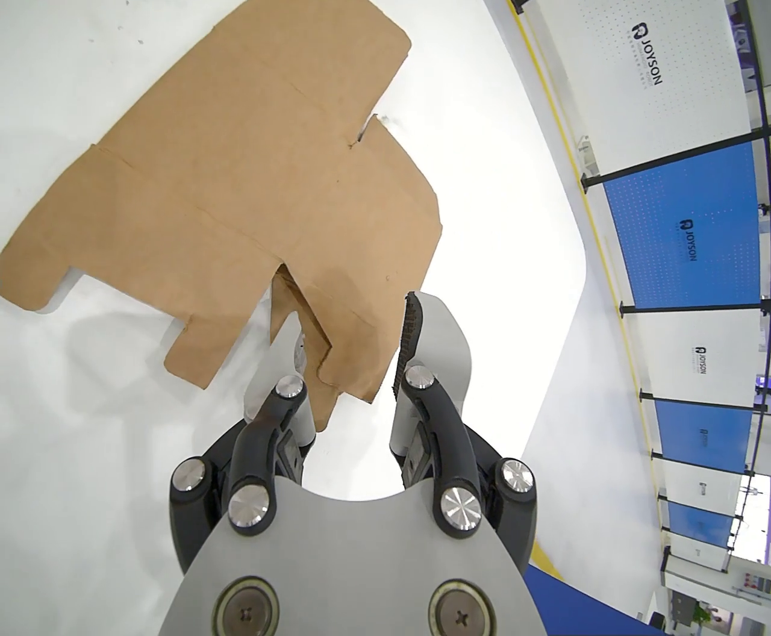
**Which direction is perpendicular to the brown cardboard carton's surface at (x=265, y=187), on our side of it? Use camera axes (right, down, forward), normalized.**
x=0.60, y=-0.01, z=-0.80

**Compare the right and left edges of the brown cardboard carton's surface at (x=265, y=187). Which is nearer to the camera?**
left

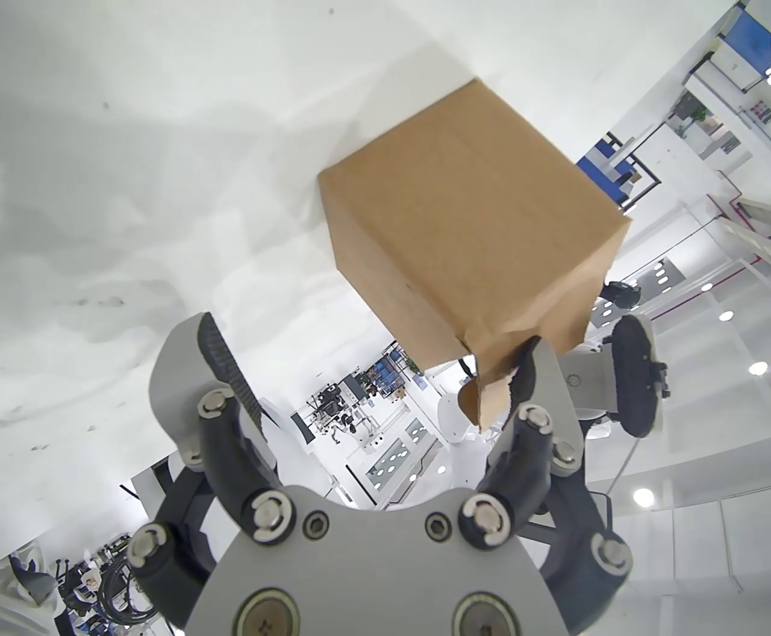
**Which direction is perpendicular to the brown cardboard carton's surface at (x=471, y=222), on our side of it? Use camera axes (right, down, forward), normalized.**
x=0.04, y=-0.24, z=-0.97

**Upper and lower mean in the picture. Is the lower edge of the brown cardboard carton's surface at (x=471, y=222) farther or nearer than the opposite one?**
nearer

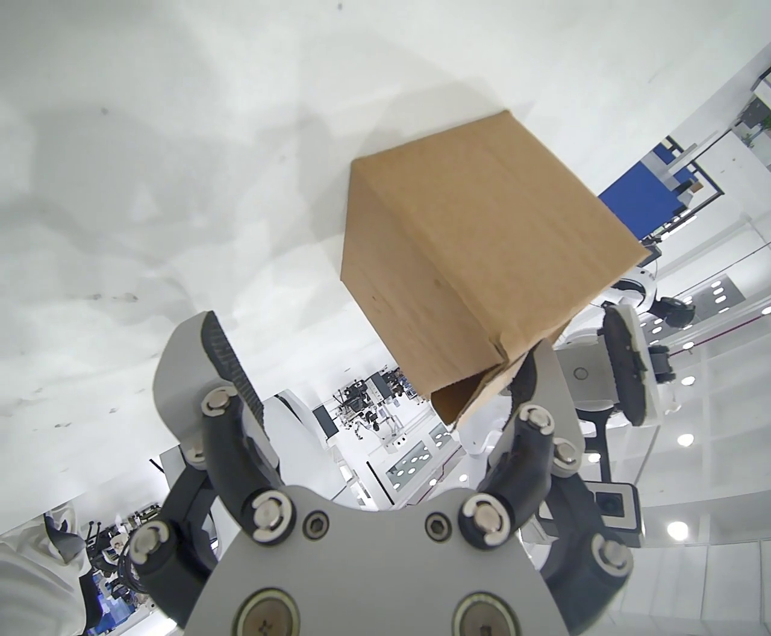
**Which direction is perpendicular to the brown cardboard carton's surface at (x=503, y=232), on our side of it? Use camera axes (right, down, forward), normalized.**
x=0.14, y=-0.38, z=-0.91

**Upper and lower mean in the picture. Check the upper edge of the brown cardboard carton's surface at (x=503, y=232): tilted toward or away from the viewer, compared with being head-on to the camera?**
away

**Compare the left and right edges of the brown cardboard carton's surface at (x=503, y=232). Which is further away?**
right

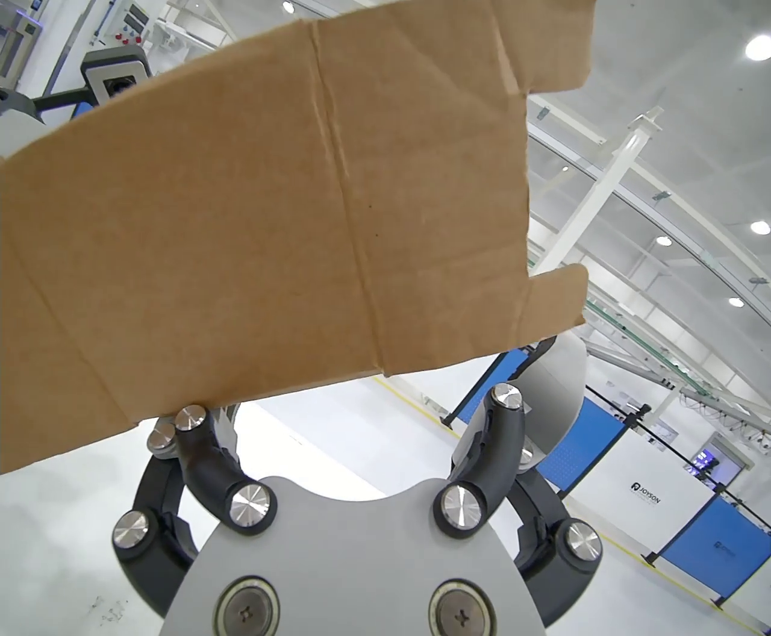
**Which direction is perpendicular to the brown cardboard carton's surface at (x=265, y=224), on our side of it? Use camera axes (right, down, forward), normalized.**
x=0.07, y=0.40, z=-0.91

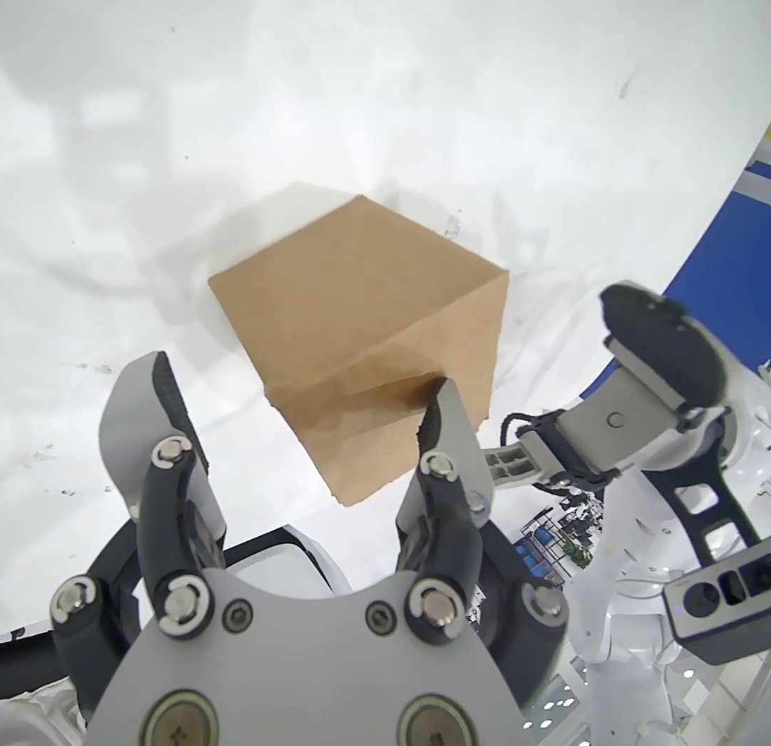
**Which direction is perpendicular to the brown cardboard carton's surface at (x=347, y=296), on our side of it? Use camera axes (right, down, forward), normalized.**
x=-0.08, y=-0.57, z=-0.82

